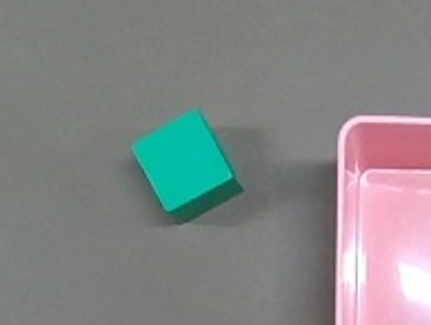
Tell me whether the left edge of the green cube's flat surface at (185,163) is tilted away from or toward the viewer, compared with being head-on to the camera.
Away from the viewer

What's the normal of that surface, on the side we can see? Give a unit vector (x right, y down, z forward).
[-0.20, -0.13, -0.97]

